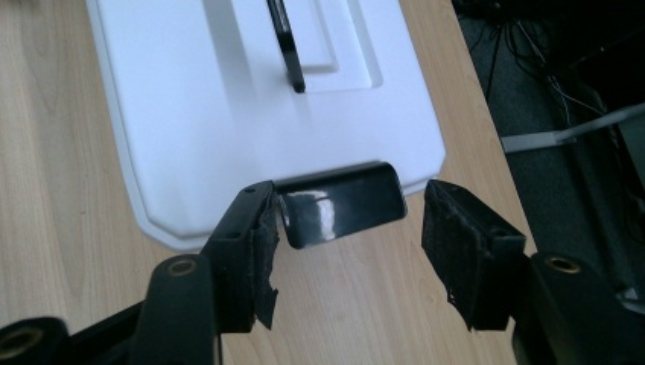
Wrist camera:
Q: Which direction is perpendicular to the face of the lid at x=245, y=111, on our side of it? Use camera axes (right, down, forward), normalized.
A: x=0.36, y=-0.22, z=-0.91
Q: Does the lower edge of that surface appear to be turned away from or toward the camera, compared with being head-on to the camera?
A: toward the camera
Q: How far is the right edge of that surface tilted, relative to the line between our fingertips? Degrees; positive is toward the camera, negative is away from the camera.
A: -20
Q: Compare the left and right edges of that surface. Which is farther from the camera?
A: the right edge
